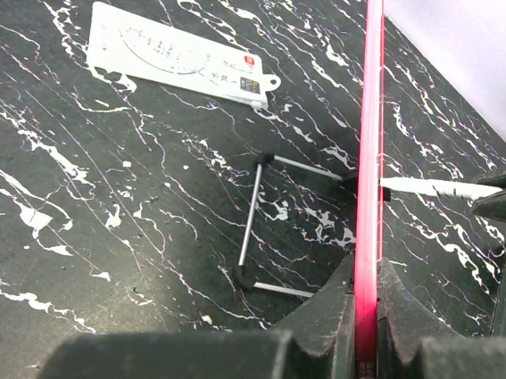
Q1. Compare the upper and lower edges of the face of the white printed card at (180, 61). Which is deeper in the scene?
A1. The upper edge

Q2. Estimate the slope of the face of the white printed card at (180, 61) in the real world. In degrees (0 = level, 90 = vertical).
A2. 0 degrees

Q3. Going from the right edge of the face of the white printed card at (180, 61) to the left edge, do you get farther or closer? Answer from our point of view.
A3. Closer

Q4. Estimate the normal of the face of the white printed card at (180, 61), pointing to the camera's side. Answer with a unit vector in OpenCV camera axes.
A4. x=0.35, y=-0.47, z=-0.81

